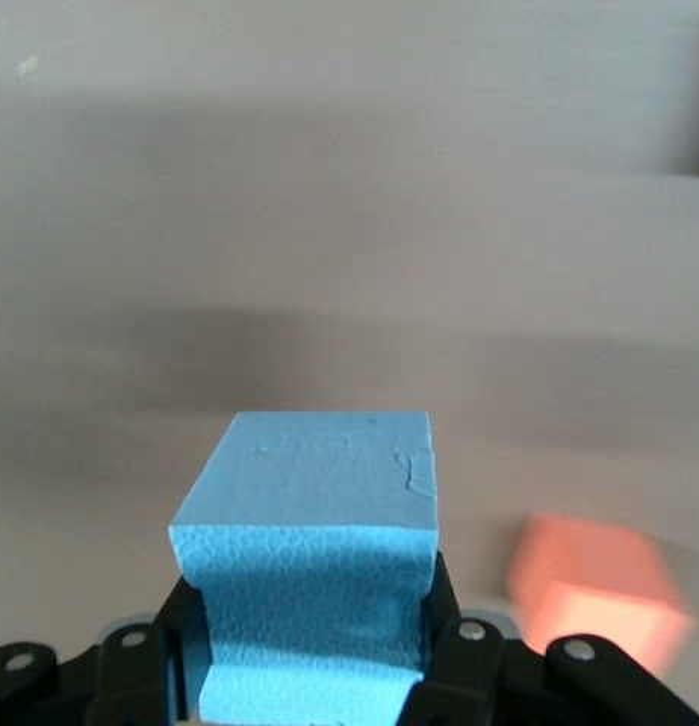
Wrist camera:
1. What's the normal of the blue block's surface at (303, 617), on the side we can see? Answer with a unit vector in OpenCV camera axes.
x=-0.07, y=0.33, z=-0.94
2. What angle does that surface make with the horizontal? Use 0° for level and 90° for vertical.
7°
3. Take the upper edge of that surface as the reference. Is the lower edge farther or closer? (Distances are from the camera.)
farther
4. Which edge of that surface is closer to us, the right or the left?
the right edge
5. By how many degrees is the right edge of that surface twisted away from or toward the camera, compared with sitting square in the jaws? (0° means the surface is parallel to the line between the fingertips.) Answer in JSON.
{"direction": "toward", "degrees": 4}
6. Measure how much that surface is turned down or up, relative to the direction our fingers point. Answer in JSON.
{"direction": "down", "degrees": 13}
